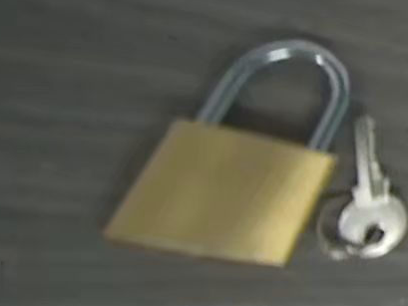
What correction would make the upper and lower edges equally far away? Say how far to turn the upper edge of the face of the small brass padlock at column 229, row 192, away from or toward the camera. Turn it 1° toward the camera.
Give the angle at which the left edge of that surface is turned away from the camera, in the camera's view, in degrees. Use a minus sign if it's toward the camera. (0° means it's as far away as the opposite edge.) 1
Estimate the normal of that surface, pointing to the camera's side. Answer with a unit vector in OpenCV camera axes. [-0.05, -0.06, -1.00]
